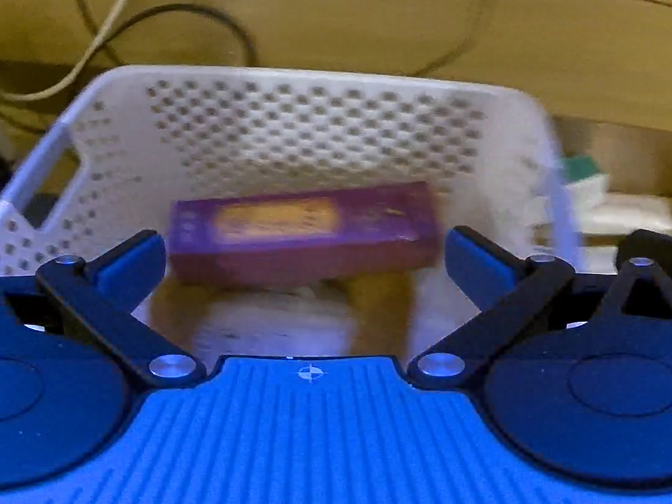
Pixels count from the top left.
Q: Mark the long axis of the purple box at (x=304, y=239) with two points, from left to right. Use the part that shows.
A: (x=167, y=247) and (x=439, y=224)
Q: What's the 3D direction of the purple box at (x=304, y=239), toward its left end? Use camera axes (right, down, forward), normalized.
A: (-1.00, 0.09, 0.02)
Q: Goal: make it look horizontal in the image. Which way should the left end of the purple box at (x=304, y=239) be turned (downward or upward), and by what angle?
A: turn it 5° upward
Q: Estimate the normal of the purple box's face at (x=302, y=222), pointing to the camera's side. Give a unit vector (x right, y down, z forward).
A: (-0.04, -0.41, -0.91)
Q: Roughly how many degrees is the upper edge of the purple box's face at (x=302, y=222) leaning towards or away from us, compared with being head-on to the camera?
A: 28° away from us
